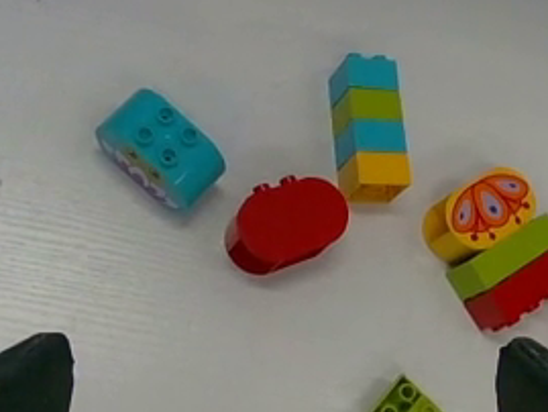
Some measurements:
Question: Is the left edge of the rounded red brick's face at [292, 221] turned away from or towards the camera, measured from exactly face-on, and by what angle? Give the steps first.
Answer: Normal (right, down, forward): [0.24, -0.31, -0.92]
Result: Towards by 16 degrees

